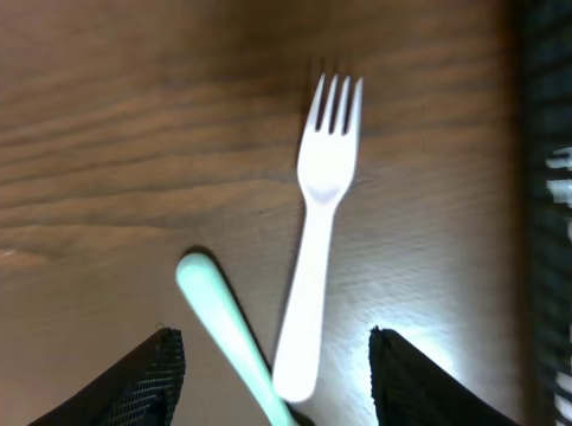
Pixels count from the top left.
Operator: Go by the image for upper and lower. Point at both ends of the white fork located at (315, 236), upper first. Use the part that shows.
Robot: (337, 76) and (292, 402)
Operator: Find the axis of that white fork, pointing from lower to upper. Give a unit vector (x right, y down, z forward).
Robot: (0.12, -0.98, -0.18)
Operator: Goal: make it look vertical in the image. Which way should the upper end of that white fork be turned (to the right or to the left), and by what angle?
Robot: turn it to the left by 8°
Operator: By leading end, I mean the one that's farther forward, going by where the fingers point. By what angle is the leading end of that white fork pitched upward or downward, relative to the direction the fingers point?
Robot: upward by 74°
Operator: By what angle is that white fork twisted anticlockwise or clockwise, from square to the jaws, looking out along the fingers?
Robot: clockwise by 6°
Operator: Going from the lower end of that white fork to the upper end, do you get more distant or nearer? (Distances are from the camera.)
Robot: nearer
